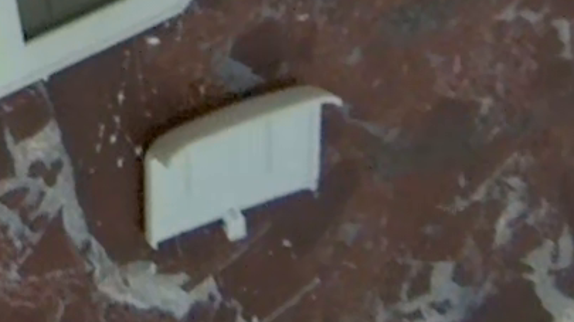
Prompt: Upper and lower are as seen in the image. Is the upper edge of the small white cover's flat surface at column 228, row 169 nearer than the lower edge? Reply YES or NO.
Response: YES

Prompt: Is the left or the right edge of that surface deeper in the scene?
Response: the right edge

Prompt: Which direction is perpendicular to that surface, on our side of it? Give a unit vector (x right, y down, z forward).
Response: x=0.65, y=0.64, z=-0.42

